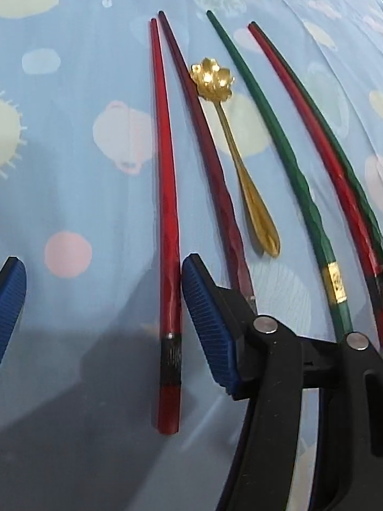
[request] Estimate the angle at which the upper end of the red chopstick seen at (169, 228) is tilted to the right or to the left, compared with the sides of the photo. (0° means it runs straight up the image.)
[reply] to the left by 2 degrees
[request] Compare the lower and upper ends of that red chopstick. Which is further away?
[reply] the upper end
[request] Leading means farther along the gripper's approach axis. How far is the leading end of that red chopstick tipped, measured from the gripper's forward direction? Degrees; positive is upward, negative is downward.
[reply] 43
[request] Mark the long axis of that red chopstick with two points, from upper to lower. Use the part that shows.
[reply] (152, 19) and (167, 435)
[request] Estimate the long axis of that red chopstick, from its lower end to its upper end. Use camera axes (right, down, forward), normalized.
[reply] (-0.06, -0.95, 0.29)
